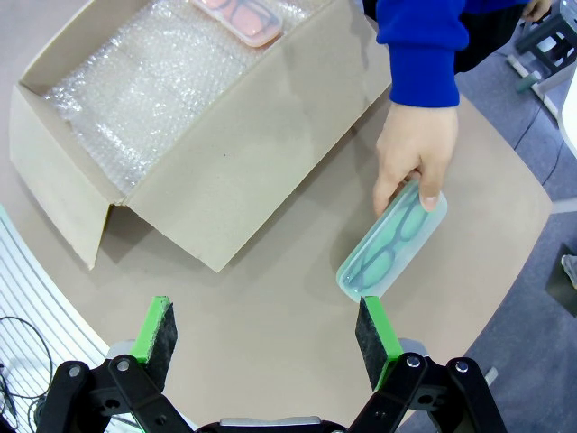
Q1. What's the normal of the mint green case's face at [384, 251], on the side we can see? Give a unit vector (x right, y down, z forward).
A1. [0.15, 0.30, -0.94]

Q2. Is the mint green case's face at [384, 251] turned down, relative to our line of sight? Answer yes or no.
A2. Yes

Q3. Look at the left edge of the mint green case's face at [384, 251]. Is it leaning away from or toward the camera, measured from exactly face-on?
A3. Toward

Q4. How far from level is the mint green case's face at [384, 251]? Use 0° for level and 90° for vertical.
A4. 23 deg

